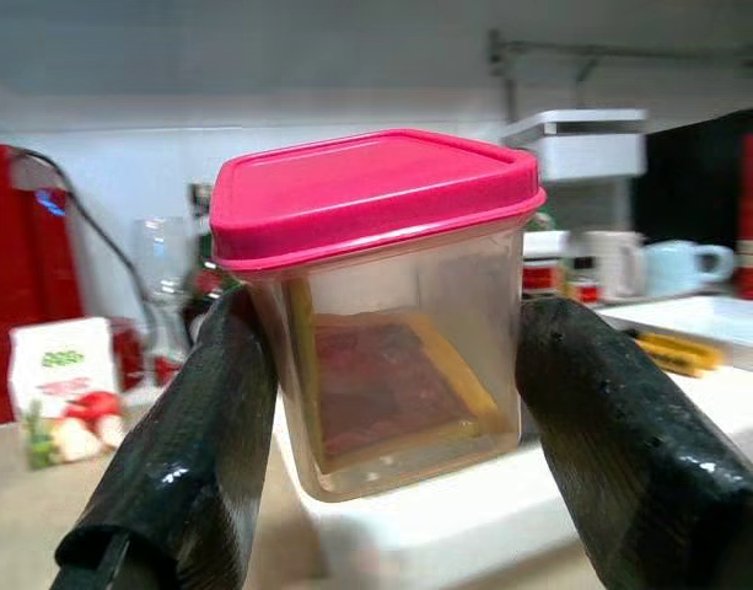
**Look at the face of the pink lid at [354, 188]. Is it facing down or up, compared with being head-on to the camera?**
up

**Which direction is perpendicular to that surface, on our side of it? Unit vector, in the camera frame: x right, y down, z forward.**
[-0.12, -0.90, -0.41]

